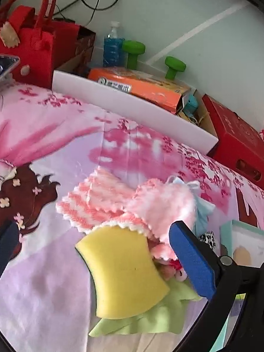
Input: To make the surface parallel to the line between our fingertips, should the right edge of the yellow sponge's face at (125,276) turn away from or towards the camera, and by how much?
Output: Turn it towards the camera by 12 degrees
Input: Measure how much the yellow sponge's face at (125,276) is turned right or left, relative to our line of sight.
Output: Right by 22 degrees
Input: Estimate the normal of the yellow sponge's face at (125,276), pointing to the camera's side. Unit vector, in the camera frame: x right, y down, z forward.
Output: (0.38, -0.56, -0.74)
